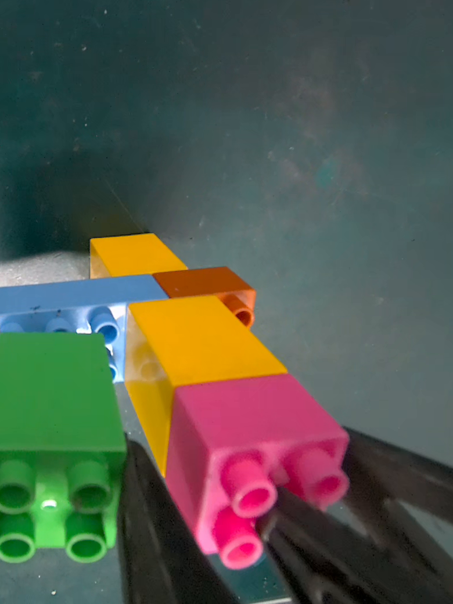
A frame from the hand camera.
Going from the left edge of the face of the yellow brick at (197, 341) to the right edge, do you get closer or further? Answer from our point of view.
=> Further
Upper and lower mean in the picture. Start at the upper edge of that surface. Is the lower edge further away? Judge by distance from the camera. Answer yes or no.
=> No
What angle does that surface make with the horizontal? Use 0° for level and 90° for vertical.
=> 80 degrees
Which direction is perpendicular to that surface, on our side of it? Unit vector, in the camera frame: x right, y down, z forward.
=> (0.23, -0.79, -0.57)
